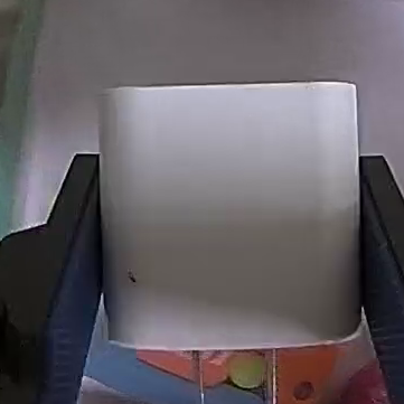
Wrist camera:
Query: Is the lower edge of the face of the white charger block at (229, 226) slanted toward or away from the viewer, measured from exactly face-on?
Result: away from the viewer
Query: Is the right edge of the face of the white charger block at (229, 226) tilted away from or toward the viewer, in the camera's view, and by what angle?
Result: 2 deg away from the viewer
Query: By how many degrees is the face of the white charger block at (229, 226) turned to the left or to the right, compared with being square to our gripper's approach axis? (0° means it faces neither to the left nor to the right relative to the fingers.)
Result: 1 deg to the right
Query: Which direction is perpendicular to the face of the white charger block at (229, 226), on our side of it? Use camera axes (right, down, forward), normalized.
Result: x=0.00, y=0.14, z=-0.99
